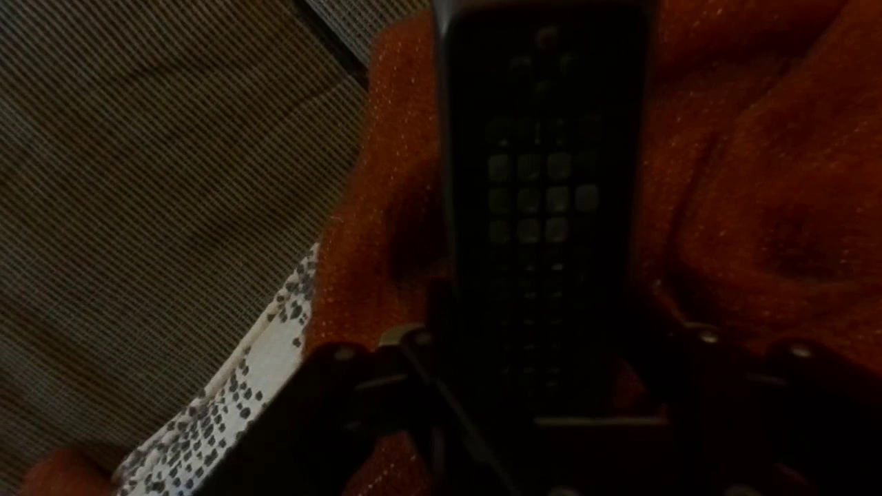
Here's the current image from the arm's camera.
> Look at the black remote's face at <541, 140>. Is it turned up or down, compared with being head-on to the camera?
down
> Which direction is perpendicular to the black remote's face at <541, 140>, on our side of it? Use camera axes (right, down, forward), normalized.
(-0.03, 0.51, -0.86)
